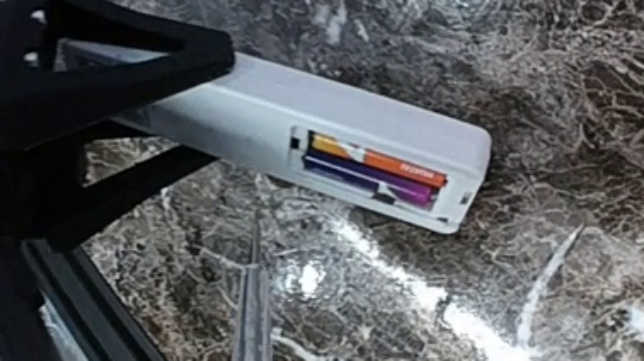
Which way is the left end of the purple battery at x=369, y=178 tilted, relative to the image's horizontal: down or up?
up

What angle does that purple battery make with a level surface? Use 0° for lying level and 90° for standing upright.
26°

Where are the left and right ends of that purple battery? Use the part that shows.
x=303, y=157 and x=434, y=199

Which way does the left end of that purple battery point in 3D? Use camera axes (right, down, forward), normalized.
[-0.94, -0.31, 0.10]

